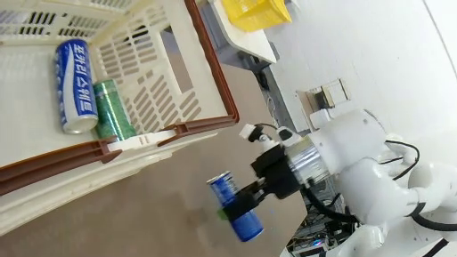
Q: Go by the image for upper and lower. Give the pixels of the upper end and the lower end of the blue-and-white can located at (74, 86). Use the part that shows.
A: (72, 39) and (79, 133)
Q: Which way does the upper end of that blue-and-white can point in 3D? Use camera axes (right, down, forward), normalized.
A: (-0.24, -0.94, 0.23)
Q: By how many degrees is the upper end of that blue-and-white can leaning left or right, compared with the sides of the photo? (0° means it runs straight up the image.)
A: 4 degrees left
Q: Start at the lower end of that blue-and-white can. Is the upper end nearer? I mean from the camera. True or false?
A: False
